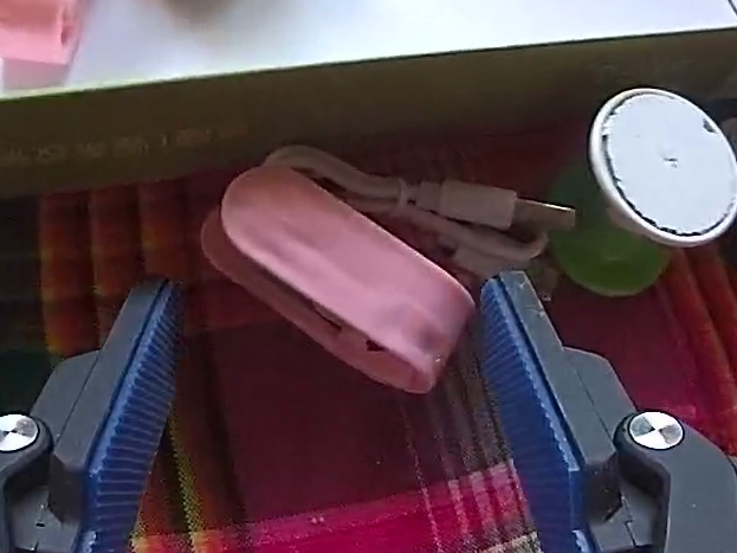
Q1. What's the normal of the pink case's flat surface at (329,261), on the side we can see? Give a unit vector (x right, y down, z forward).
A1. x=0.30, y=-0.25, z=-0.92

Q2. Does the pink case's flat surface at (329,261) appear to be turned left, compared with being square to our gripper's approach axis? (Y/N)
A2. N

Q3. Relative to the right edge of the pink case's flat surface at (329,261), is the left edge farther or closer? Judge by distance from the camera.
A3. Closer.

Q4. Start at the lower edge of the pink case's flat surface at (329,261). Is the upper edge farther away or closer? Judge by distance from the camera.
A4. Farther away.

